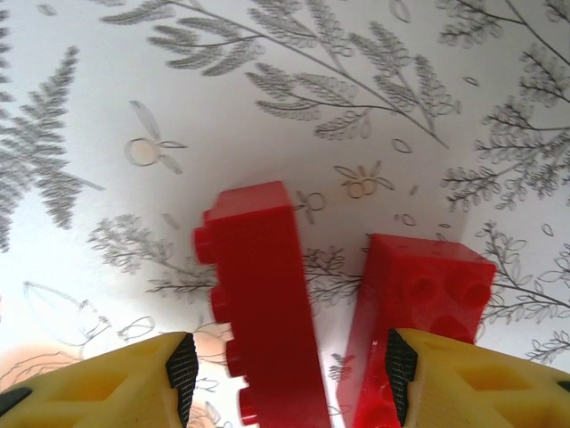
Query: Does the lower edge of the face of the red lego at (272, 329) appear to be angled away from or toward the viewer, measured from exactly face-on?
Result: away
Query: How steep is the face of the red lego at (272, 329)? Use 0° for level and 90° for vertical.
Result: 6 degrees
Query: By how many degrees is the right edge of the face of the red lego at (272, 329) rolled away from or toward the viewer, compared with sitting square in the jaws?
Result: away by 1 degree
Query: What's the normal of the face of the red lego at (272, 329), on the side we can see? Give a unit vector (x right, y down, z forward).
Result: (0.01, 0.32, -0.95)
